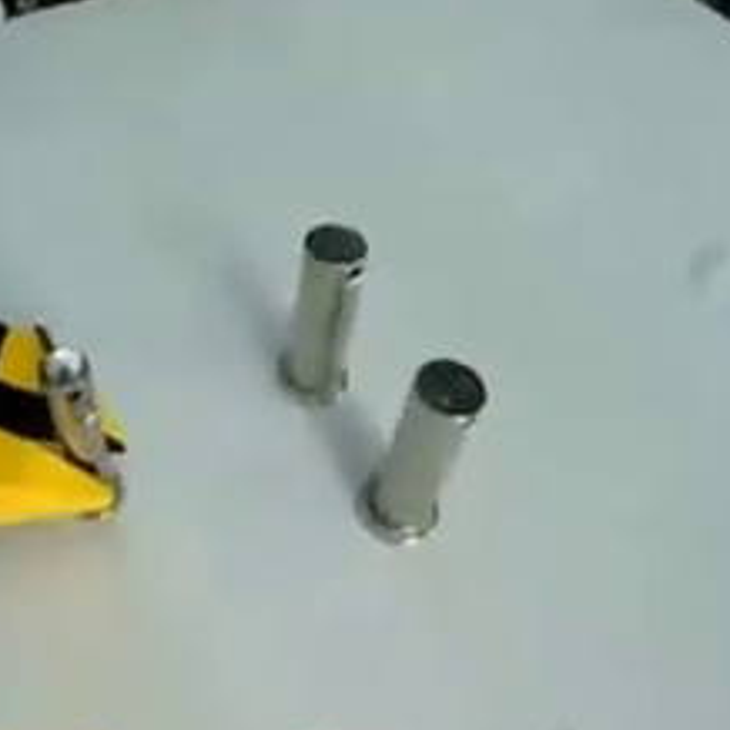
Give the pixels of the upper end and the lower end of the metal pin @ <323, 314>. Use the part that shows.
<339, 225> and <306, 404>

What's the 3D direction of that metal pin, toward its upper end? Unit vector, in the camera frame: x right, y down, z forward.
[0.19, -0.66, -0.73]

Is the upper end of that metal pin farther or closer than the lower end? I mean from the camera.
Closer

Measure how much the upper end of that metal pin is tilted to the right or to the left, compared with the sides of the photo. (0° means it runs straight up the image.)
11° right

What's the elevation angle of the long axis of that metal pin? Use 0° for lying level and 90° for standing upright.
89°

